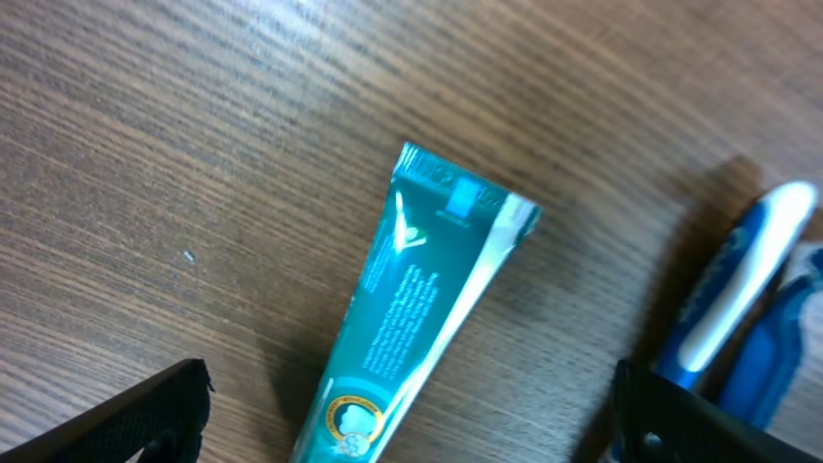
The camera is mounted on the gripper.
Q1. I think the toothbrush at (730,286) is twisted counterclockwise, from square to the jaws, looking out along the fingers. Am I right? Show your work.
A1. Ends: upper (799,180); lower (670,381)
Axis, lower to upper (right, down, forward): (0.26, -0.89, -0.36)
Fingers: (0.00, -0.44, 0.90)
Result: no

